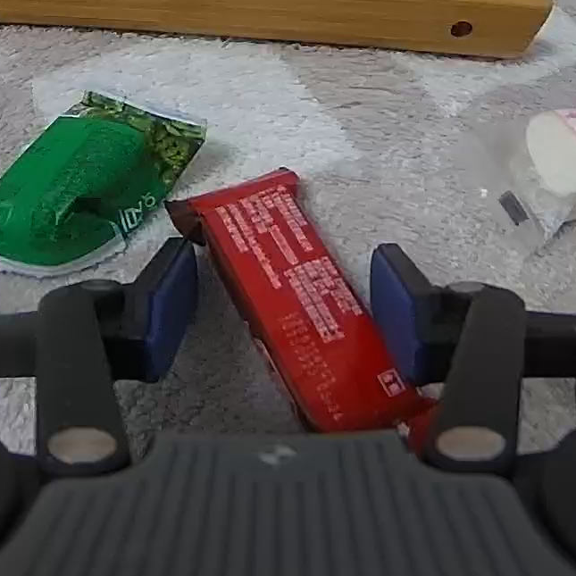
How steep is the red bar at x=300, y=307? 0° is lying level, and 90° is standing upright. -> 2°
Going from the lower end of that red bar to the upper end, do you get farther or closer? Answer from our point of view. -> Farther
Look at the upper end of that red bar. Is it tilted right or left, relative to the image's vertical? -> Left
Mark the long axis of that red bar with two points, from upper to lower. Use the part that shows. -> x=225, y=172 and x=378, y=440
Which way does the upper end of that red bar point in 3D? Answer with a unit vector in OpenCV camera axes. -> [-0.44, -0.79, 0.44]
